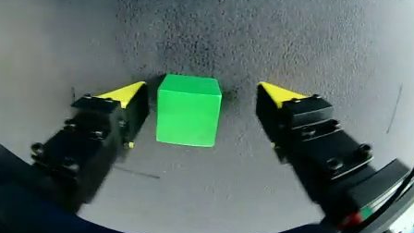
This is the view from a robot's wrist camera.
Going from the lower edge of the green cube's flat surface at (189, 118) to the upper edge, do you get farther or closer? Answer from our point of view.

Closer

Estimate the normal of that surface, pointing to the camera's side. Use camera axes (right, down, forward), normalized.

(0.10, 0.43, -0.90)

